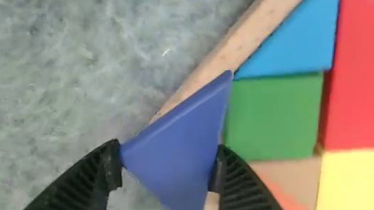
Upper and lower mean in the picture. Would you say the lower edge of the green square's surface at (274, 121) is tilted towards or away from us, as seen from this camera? away from us
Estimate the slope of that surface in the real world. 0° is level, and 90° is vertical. 1 deg
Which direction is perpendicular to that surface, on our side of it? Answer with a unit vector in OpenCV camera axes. x=0.06, y=0.46, z=-0.88
